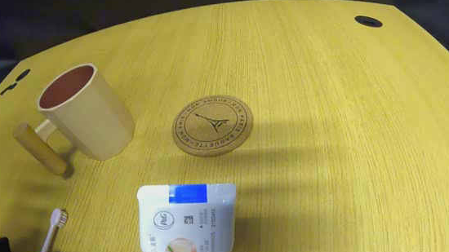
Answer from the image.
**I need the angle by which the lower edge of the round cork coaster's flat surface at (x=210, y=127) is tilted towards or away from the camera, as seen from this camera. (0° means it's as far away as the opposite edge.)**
40 degrees towards

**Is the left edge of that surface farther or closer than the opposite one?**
farther

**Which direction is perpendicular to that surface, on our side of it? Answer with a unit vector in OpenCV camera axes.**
x=-0.18, y=-0.64, z=-0.75

